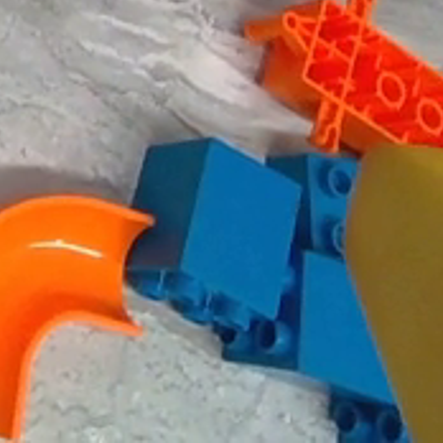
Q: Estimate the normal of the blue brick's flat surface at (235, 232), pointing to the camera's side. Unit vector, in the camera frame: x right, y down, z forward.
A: [0.56, -0.06, -0.83]
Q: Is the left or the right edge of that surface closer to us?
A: left
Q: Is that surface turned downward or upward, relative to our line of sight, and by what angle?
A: 4 deg up
